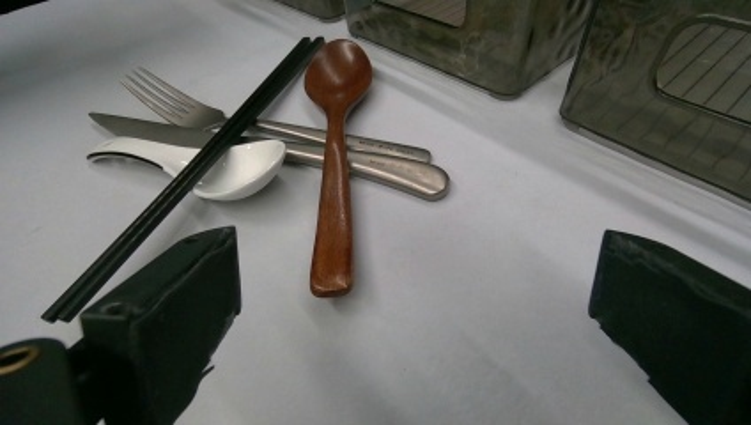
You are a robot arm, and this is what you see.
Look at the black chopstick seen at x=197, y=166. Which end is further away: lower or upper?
upper
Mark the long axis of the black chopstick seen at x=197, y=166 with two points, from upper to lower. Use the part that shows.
x=318, y=35 and x=53, y=323
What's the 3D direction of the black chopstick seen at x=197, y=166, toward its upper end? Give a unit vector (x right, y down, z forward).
x=0.28, y=-0.71, z=0.65
